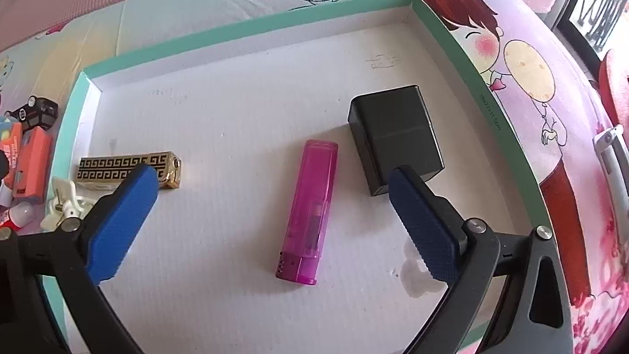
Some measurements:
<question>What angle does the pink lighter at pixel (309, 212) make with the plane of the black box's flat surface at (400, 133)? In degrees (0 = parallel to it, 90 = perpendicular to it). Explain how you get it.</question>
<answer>Ends: lower (294, 283); upper (322, 140)
Axis, upper to lower (right, down, forward): (-0.16, 0.93, -0.32)
Other normal: (-0.01, -0.20, -0.98)
Result: 7°</answer>
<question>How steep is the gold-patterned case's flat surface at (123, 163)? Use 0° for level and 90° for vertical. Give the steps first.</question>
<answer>Normal (right, down, forward): (-0.02, -0.31, -0.95)
Up: (-0.01, -0.33, -0.95)
Result: 1°</answer>
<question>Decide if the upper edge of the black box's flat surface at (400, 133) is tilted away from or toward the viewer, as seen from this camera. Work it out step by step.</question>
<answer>Normal (right, down, forward): (-0.01, -0.20, -0.98)
Result: away</answer>
